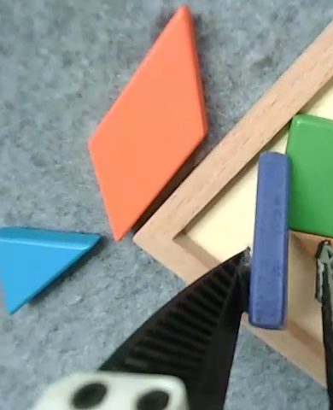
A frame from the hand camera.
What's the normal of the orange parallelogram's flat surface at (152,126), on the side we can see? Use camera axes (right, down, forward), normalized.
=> (-0.27, 0.39, -0.88)
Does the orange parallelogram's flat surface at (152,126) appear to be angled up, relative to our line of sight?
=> no
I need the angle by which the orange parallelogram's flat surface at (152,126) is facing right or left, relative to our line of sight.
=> left by 18°
